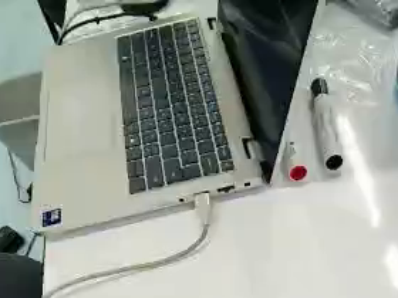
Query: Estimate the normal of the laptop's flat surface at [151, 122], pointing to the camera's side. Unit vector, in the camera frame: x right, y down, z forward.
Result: (-0.24, -0.77, -0.59)
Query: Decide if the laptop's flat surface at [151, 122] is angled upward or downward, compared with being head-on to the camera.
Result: Up.
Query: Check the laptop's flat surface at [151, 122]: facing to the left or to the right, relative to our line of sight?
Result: Left.
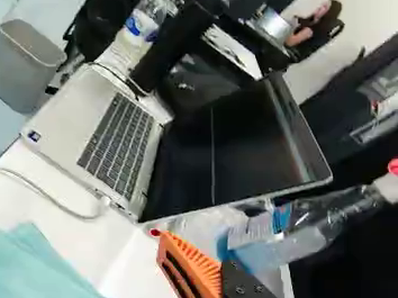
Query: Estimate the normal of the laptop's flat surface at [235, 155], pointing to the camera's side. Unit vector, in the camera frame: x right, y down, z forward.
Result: (-0.44, -0.76, -0.49)
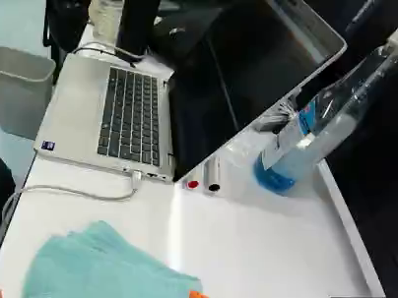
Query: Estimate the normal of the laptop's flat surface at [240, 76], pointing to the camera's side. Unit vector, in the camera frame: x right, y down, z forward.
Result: (-0.69, -0.49, -0.54)
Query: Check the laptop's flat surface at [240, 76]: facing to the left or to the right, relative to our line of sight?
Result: Left.
